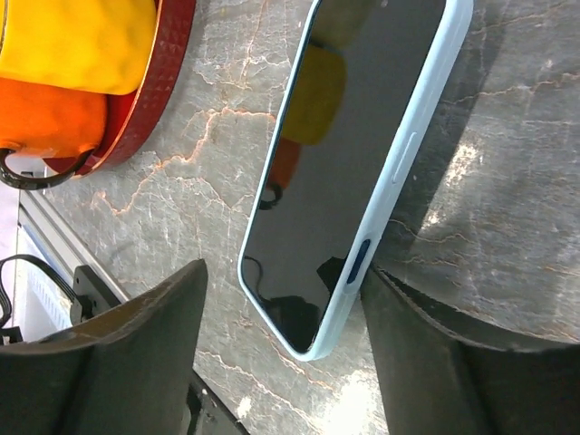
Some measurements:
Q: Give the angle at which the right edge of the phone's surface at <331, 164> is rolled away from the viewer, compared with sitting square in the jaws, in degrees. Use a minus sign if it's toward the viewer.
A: -52
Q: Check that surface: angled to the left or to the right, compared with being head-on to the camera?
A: Left
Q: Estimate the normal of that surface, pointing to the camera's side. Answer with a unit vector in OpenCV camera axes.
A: (-0.78, -0.03, -0.62)
